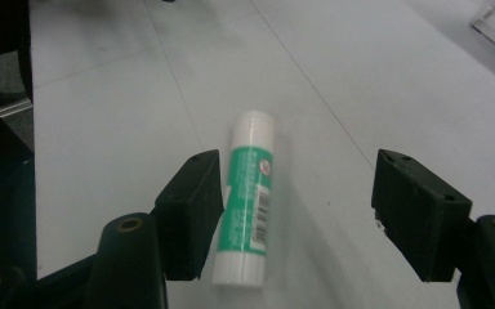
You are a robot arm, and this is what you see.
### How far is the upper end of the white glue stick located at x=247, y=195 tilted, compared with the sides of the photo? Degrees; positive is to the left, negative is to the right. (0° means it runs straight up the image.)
-7

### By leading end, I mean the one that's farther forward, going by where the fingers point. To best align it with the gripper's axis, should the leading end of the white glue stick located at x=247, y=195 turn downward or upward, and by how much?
Turn it 44 degrees down.

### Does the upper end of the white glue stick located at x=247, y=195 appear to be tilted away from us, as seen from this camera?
Yes.

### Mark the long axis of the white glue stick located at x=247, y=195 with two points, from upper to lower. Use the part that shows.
x=257, y=112 and x=236, y=285

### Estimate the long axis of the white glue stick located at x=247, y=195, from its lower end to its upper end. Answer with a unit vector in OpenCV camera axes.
[0.11, -0.88, 0.46]

